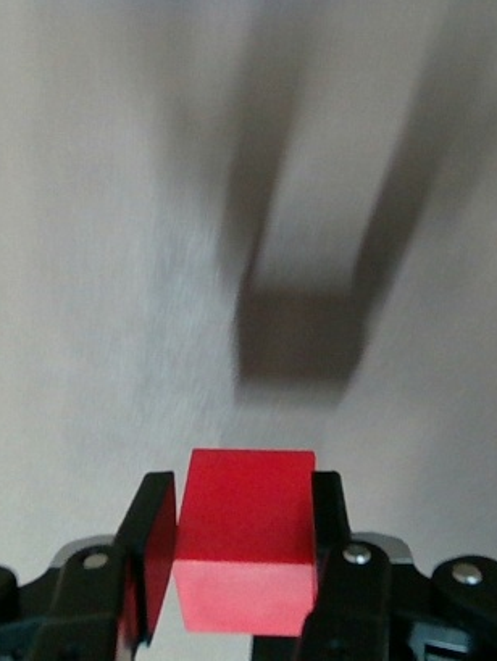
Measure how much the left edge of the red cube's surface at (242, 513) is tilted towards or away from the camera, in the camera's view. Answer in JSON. {"direction": "away", "degrees": 7}
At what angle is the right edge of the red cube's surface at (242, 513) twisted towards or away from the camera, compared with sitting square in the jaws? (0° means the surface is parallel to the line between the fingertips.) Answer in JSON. {"direction": "towards", "degrees": 3}
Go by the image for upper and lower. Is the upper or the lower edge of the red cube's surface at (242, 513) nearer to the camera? The lower edge.
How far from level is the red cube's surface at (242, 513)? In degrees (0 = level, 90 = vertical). 88°.
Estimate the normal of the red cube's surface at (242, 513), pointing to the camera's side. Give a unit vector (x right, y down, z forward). x=-0.09, y=-0.83, z=-0.55
